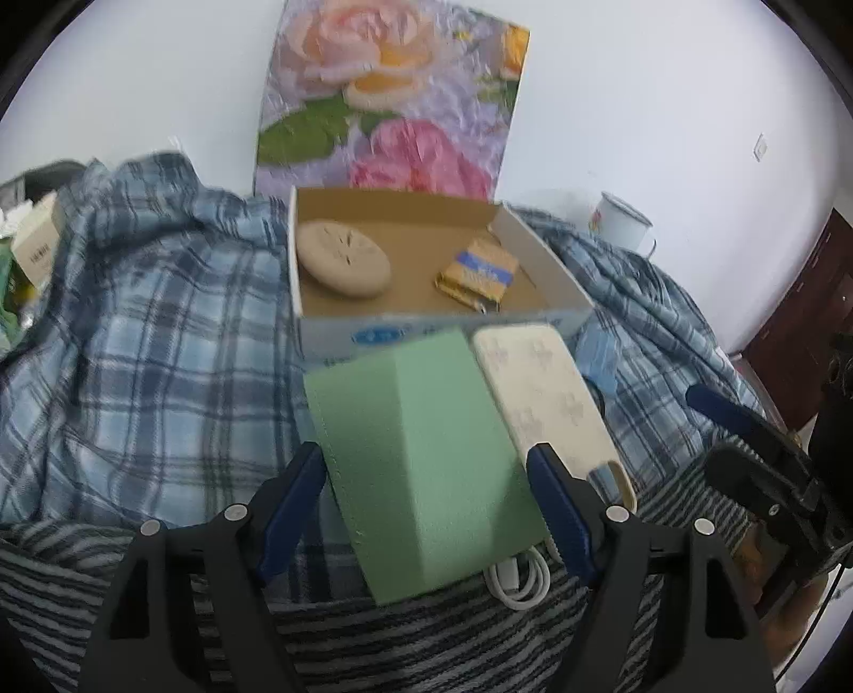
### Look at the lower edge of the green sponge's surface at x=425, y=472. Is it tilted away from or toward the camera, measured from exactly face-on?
Toward.

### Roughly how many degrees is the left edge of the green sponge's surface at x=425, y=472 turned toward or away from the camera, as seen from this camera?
5 degrees toward.

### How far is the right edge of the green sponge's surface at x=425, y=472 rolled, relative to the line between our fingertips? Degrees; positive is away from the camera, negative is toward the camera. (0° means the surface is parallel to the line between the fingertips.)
4

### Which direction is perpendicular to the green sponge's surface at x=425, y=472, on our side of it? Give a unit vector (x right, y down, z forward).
(0.08, -0.52, -0.85)

